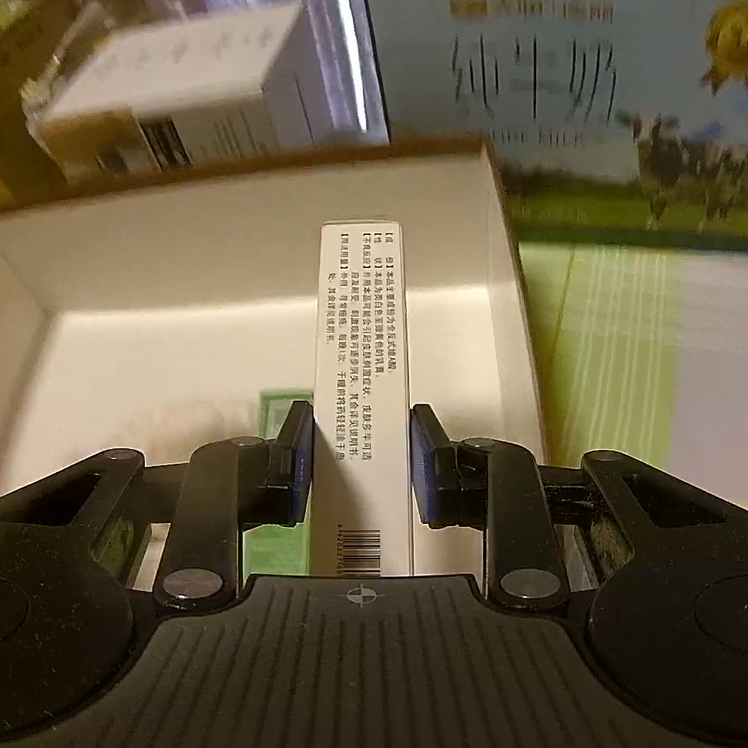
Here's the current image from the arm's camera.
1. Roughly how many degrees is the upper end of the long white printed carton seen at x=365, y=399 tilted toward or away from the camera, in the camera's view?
away by 24°
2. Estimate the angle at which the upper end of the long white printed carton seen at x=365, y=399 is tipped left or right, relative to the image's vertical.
left by 1°
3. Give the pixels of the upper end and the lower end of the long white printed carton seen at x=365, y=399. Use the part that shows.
x=361, y=220 and x=368, y=577
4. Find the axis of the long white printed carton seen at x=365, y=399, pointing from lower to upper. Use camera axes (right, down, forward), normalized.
x=-0.03, y=-0.91, z=0.40
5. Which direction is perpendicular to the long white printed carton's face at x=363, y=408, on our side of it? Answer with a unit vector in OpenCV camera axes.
x=-0.06, y=-0.40, z=-0.92
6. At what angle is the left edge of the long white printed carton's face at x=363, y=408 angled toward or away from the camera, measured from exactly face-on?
away by 4°
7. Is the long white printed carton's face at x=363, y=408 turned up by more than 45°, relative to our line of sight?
nope
